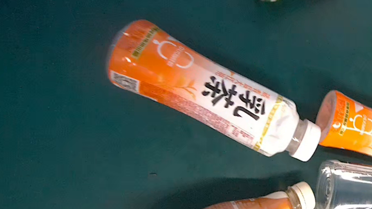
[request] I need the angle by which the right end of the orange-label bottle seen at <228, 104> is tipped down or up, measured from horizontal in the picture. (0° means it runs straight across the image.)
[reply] 28° down
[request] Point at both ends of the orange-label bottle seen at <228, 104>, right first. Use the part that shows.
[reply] <314, 150> and <112, 43>
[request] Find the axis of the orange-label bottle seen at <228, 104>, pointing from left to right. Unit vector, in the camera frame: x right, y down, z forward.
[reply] [0.87, 0.46, -0.17]
